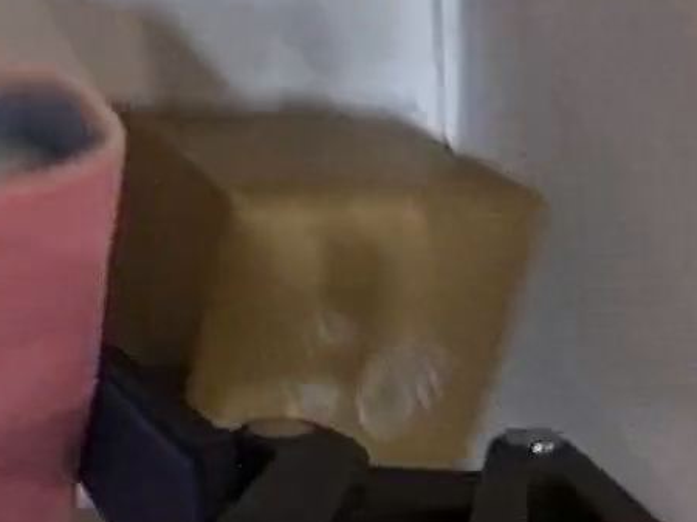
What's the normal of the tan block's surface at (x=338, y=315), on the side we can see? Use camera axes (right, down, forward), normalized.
(0.40, 0.39, -0.83)

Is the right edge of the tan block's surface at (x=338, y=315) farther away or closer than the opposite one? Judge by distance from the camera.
farther away

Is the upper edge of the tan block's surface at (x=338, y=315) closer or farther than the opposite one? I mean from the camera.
closer

